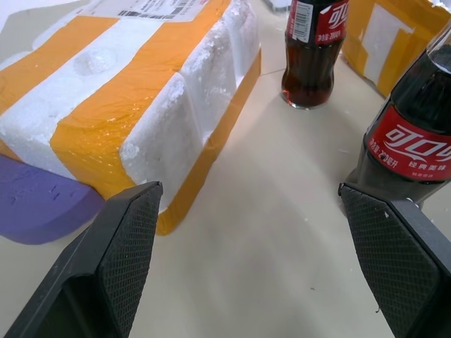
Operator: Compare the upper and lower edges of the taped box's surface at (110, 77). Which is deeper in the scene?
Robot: the upper edge
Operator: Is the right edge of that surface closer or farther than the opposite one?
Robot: closer
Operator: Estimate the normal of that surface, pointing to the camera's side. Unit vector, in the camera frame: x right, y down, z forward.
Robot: [-0.08, -0.59, -0.80]
